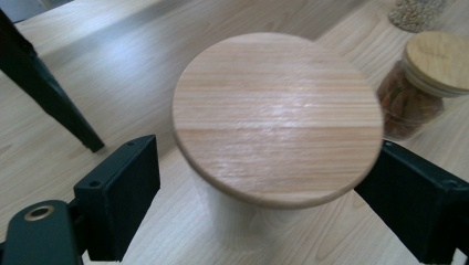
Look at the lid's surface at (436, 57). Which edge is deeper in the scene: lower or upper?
the upper edge

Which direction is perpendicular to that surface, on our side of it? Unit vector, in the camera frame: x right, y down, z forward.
(0.02, -0.49, -0.87)

